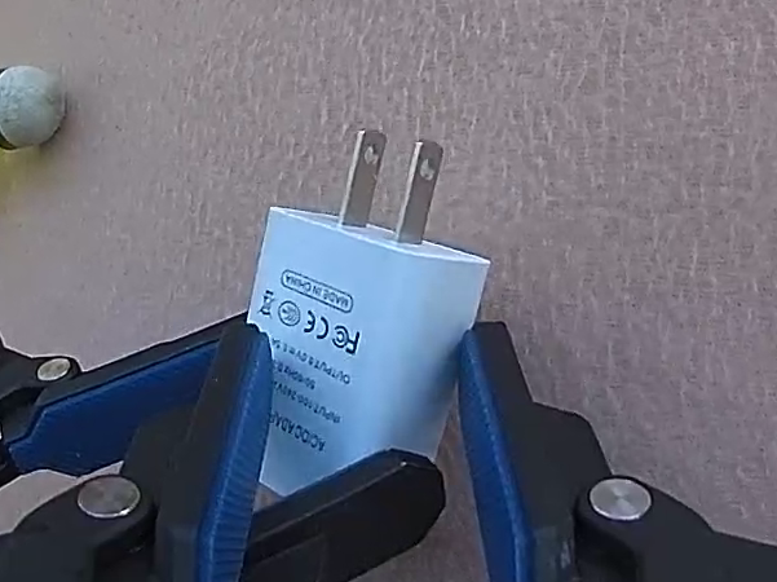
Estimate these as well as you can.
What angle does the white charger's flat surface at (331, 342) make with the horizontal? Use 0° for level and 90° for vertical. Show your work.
Normal (right, down, forward): (-0.60, 0.06, -0.80)
Up: (-0.56, -0.09, -0.83)
Result: 9°
